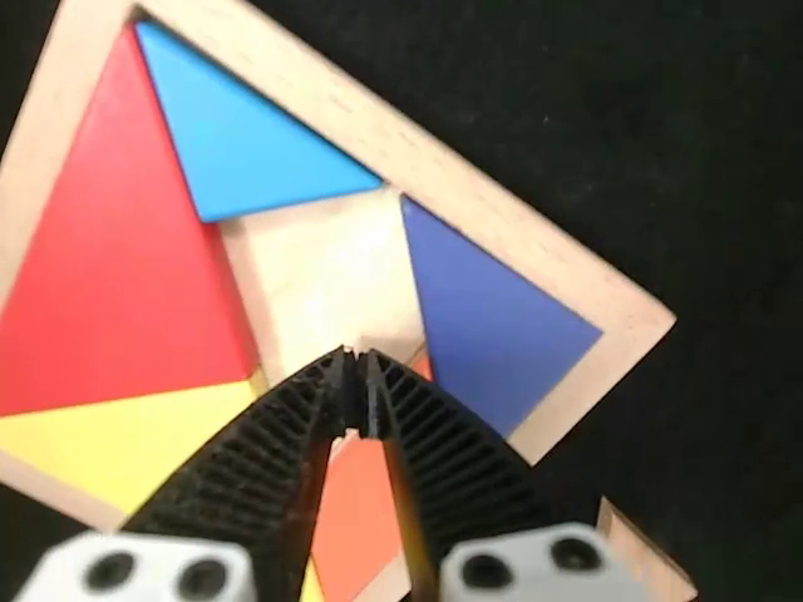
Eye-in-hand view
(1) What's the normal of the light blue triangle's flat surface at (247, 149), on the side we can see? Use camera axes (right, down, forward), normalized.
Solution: x=0.03, y=0.38, z=-0.93
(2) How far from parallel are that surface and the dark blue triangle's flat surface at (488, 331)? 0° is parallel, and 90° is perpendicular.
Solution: 3°.
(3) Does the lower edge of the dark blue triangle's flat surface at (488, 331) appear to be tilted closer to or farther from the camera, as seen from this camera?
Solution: Farther.
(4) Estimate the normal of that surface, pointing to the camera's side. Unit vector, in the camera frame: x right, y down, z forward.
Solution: x=-0.02, y=0.38, z=-0.92
